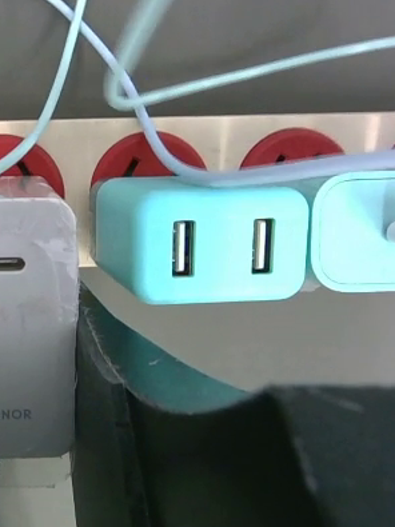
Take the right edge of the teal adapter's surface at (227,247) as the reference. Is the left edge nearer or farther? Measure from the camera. nearer
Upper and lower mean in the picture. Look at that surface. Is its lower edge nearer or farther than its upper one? farther
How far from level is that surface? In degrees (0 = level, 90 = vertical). 6°
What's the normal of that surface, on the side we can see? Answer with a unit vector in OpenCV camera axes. [0.33, 0.22, -0.92]
